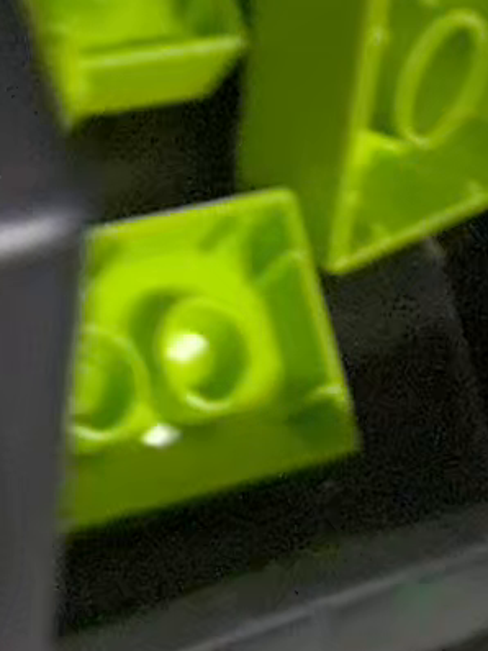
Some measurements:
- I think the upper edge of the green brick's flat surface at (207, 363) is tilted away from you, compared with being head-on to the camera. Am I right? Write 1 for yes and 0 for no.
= 1
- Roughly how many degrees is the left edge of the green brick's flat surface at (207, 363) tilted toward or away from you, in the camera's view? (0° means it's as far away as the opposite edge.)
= 23 deg toward.
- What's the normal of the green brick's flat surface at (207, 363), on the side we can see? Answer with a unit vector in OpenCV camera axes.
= [0.40, -0.32, -0.86]
